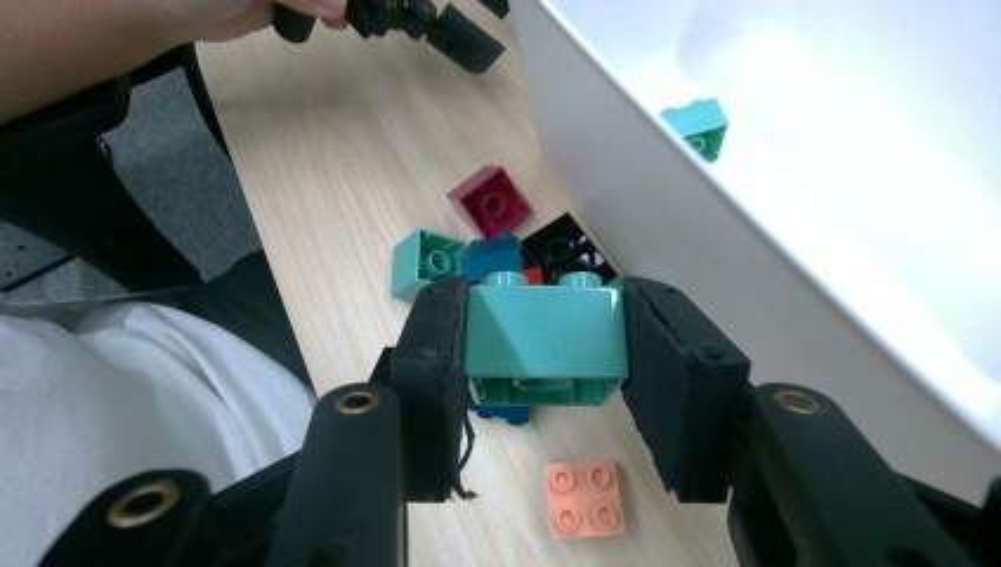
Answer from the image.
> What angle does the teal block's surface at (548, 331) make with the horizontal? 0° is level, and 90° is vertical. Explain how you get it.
Normal (right, down, forward): x=0.01, y=-0.32, z=-0.95
Up: x=-0.18, y=-0.36, z=-0.91
Result: 11 degrees
